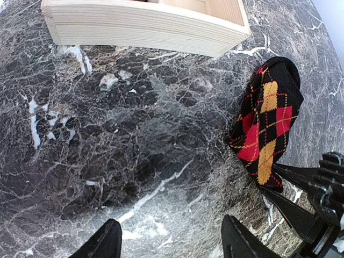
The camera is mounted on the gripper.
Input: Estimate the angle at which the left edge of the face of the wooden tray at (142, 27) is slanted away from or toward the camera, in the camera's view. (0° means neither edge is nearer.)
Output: 0°.
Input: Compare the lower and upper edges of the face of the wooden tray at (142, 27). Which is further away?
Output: The lower edge.
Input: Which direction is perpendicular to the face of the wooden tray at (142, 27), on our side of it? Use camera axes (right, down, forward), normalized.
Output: (0.05, 1.00, -0.06)
